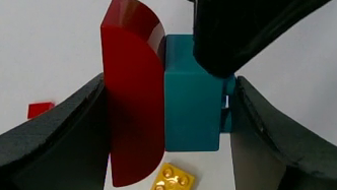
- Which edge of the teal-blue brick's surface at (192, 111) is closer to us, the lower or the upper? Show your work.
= Normal (right, down, forward): x=-0.02, y=0.52, z=-0.86
Result: Upper
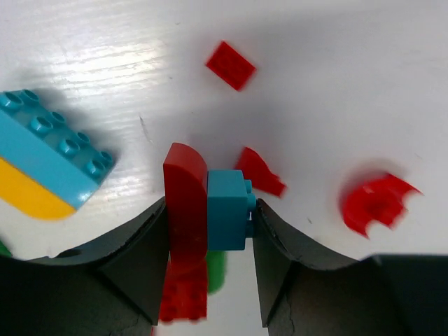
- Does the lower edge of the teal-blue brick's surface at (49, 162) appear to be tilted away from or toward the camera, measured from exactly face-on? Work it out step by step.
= Normal (right, down, forward): x=0.19, y=0.25, z=-0.95
Result: Away
